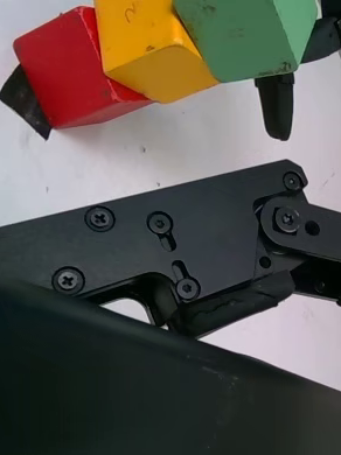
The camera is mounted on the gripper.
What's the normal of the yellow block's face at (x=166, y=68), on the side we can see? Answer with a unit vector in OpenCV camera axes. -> [0.10, 0.97, -0.24]
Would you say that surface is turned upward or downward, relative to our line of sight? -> downward
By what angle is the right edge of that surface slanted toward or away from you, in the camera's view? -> 6 degrees away from me
